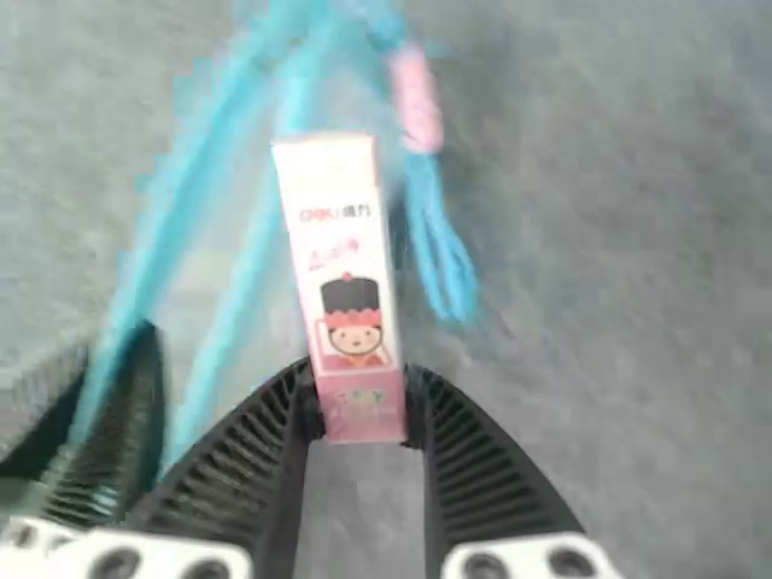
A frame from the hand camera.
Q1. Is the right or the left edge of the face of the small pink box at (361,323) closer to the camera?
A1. The right edge

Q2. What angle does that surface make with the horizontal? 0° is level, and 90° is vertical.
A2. 18°

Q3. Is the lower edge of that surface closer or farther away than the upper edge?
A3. Farther away

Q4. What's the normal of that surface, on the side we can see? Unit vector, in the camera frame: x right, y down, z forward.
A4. (-0.11, 0.28, -0.95)

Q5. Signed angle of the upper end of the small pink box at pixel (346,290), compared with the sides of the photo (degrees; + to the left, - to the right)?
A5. 9

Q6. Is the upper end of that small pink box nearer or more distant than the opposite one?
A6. Nearer

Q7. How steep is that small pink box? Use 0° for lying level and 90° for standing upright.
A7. 20°

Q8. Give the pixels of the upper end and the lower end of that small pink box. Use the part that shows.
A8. (322,132) and (369,447)

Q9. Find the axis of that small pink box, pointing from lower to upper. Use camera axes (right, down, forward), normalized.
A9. (-0.12, -0.95, -0.29)

